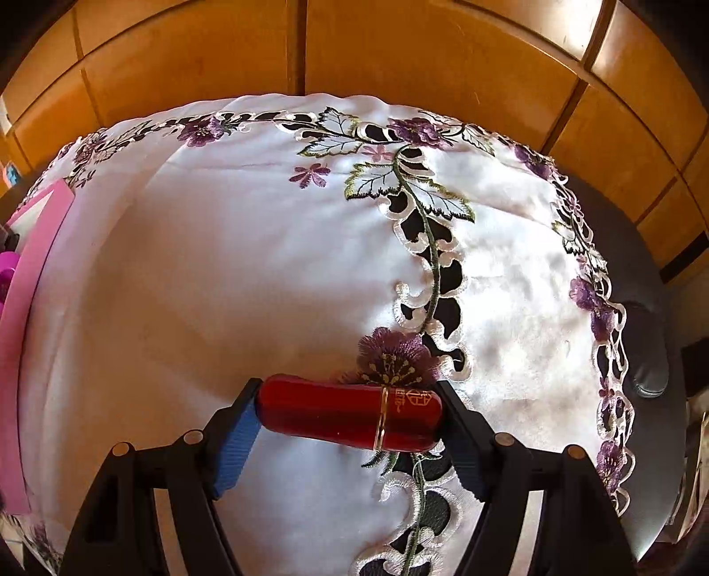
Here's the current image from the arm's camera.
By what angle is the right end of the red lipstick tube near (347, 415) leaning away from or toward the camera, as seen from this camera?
Toward by 4°
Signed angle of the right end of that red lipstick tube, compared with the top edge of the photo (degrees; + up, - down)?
-10
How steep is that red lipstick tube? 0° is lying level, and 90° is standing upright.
9°
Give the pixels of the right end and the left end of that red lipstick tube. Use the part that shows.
(440, 427) and (256, 395)
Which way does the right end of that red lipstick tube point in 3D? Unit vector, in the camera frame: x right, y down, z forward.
(0.99, 0.13, -0.11)
